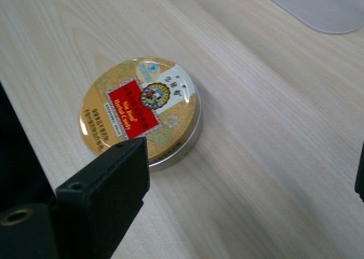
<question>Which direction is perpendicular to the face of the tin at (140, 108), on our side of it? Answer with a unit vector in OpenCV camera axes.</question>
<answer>(-0.25, -0.39, -0.89)</answer>
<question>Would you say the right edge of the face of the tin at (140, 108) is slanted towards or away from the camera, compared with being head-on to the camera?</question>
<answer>towards the camera</answer>
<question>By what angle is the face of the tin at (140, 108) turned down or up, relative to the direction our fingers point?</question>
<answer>up by 41 degrees</answer>
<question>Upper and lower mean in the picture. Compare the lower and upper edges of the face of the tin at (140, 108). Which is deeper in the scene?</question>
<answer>the upper edge</answer>
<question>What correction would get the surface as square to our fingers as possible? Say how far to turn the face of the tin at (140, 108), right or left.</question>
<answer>turn it right by 6 degrees</answer>
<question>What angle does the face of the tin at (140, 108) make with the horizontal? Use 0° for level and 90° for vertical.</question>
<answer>0 degrees</answer>
